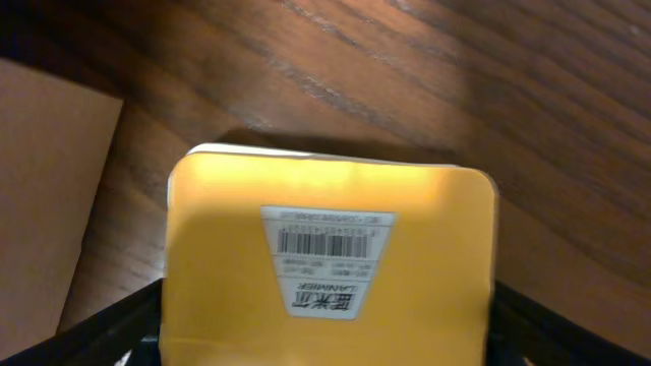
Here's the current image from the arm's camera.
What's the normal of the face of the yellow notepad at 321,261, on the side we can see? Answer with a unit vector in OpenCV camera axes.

x=0.03, y=0.03, z=-1.00

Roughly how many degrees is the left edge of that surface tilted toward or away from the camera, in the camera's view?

1 degree toward the camera

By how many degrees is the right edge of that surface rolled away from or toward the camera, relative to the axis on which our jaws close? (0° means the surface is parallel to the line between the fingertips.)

1 degree away from the camera

